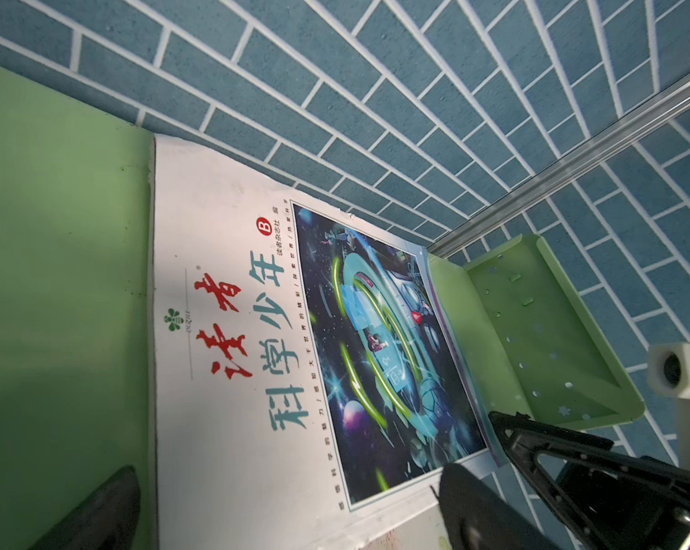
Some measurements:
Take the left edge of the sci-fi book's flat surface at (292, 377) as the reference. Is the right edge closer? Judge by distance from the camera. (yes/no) No.
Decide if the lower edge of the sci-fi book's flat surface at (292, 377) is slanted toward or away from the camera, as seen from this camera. Toward.
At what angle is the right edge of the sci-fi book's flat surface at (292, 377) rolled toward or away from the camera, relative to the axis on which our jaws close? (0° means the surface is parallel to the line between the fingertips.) Away by 35°.
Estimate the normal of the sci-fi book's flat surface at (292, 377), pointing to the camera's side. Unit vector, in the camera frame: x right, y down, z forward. [0.70, -0.48, -0.53]
